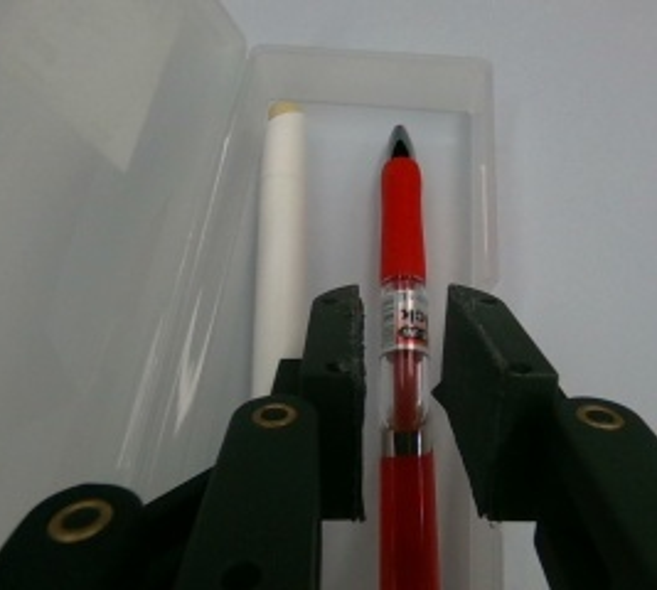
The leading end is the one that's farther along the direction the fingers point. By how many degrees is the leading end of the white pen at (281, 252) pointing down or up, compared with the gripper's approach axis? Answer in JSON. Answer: {"direction": "up", "degrees": 47}
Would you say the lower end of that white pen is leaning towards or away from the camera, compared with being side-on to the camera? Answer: Towards
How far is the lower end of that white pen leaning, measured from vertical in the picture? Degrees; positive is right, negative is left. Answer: -2
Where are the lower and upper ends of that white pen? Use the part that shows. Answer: (275, 397) and (288, 102)
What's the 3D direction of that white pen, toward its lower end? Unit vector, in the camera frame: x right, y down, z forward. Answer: [0.00, 0.91, -0.43]
